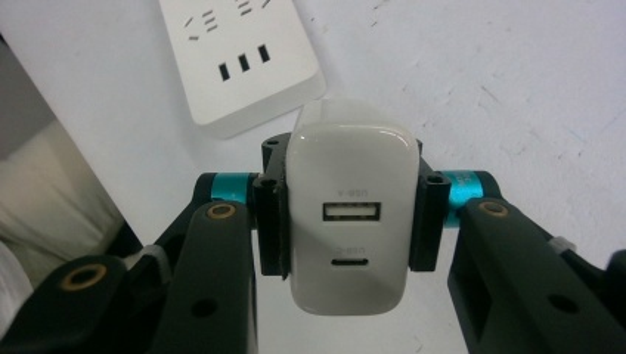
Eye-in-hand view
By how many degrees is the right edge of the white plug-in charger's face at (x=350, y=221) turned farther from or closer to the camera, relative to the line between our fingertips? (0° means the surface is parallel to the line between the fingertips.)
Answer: closer to the camera by 1 degree
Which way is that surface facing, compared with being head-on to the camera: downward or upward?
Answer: downward
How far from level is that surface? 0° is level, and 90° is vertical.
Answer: 31 degrees
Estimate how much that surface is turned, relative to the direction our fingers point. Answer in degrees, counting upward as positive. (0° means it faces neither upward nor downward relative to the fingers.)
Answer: -1
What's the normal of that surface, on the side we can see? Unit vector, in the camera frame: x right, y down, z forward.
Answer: [-0.02, 0.33, -0.94]
